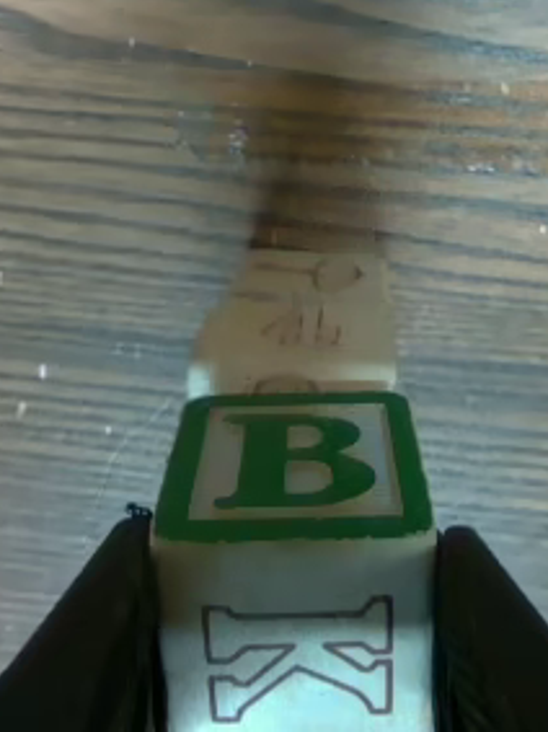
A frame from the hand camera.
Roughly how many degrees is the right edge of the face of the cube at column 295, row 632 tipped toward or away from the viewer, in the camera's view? 2 degrees toward
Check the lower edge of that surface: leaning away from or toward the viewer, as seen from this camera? away
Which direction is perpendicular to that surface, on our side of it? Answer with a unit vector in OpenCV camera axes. (-0.06, 0.31, -0.95)
